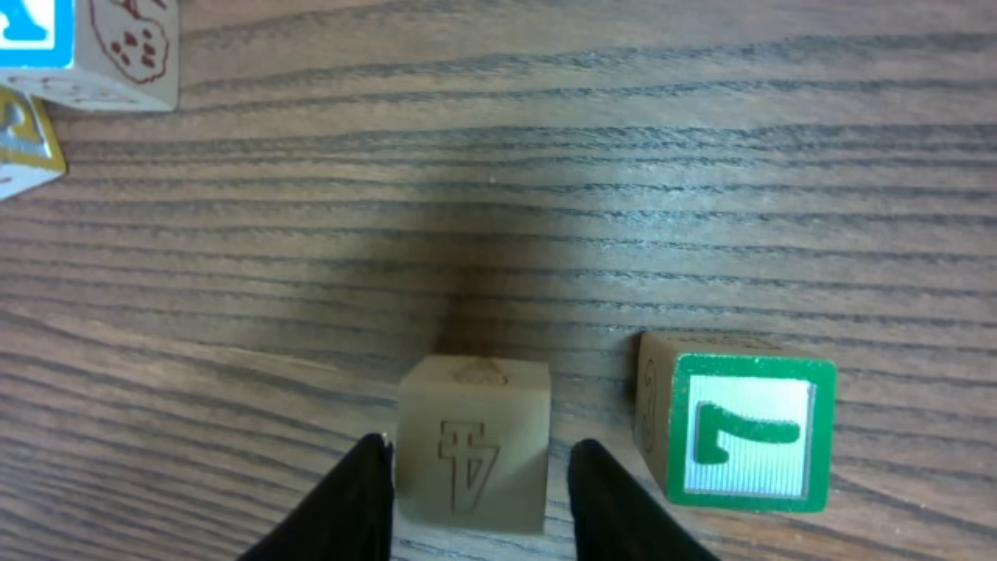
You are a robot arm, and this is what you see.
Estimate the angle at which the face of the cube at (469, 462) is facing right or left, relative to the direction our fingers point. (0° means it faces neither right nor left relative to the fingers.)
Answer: Left by 2 degrees
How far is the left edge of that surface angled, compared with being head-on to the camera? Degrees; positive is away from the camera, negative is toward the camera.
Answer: 5
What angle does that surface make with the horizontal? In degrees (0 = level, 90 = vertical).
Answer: 7 degrees
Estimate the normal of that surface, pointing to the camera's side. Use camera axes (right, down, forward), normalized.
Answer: [-0.03, -0.07, -1.00]
